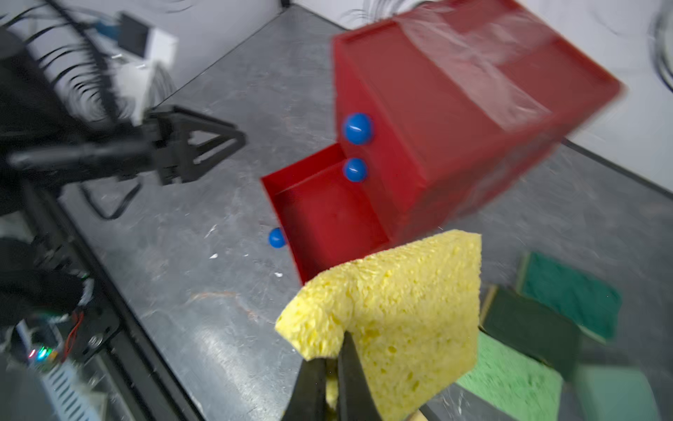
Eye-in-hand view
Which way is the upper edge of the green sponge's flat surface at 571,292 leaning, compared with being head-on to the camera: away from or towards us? Away
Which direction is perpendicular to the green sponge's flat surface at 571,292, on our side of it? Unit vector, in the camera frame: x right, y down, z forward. [-0.04, -0.40, -0.92]
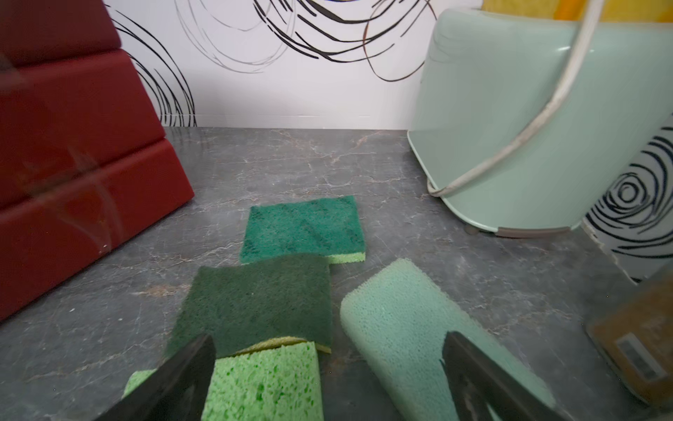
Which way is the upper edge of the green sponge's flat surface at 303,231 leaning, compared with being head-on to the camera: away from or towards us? Away
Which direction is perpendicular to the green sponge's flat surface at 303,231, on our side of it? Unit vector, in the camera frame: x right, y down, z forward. [-0.01, -0.73, -0.68]
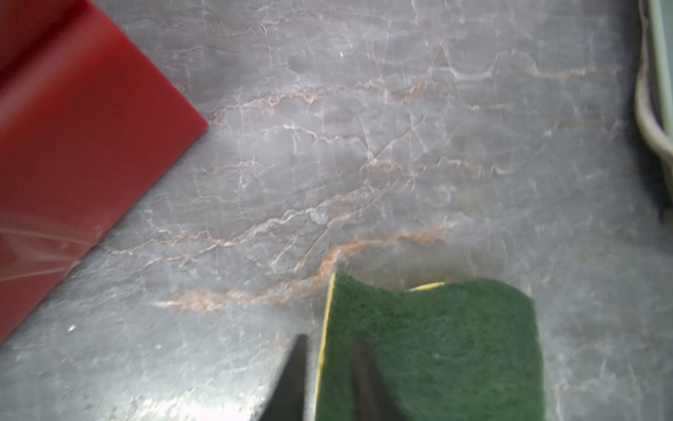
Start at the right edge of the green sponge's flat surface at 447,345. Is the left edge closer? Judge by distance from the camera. Yes
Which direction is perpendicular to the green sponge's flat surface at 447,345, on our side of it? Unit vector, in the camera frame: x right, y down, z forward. [0.11, -0.06, -0.99]
